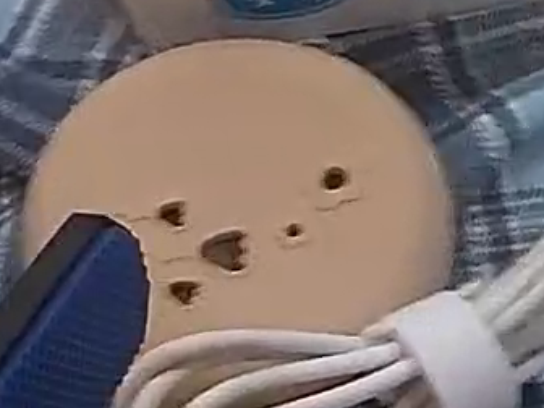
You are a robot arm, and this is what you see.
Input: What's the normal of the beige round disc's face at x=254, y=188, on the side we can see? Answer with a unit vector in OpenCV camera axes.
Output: (-0.10, -0.53, -0.84)
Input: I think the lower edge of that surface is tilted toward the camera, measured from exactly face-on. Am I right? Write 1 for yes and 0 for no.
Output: 1
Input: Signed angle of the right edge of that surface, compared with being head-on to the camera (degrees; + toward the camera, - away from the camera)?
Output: 8
